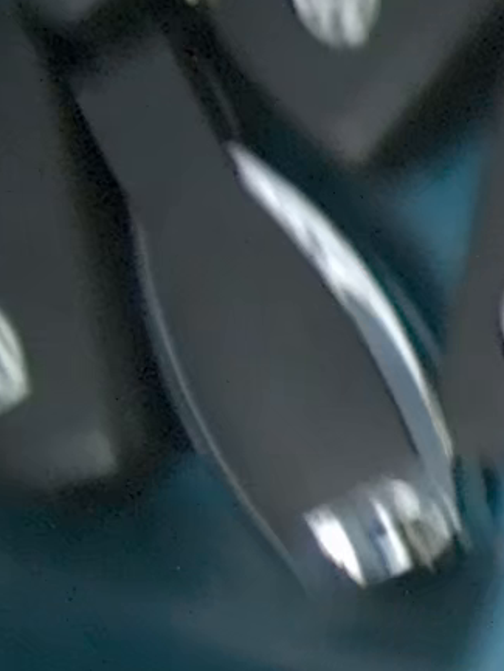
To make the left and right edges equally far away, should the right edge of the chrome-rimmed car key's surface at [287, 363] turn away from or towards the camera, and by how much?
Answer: turn it 38 deg away from the camera
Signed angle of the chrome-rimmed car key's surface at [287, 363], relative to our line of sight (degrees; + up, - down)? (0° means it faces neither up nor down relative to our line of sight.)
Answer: 12
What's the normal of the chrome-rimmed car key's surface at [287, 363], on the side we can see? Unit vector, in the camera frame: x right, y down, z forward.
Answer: [-0.62, -0.18, -0.77]
